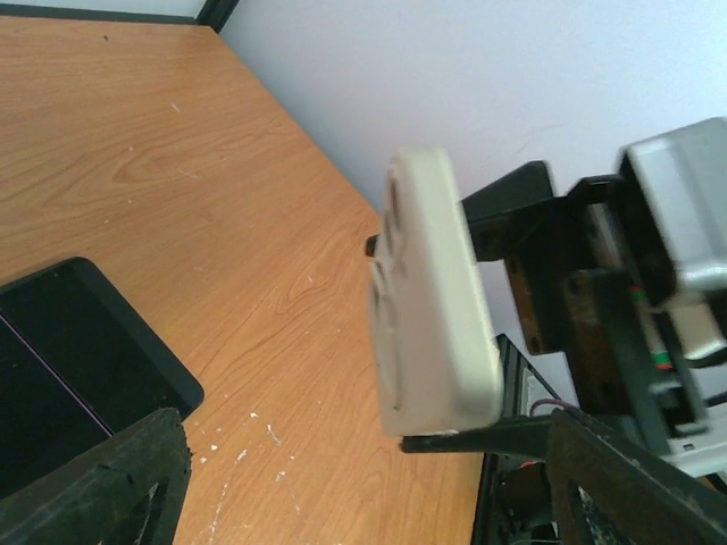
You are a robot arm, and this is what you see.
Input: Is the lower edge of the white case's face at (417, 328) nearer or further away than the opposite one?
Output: Further away
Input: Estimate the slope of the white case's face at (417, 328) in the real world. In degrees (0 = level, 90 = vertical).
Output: 53 degrees
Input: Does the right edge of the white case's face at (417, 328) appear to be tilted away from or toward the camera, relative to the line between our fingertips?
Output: Toward the camera
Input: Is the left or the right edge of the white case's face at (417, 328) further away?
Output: The left edge
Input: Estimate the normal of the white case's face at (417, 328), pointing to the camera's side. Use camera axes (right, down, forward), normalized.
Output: (-0.98, 0.09, -0.16)
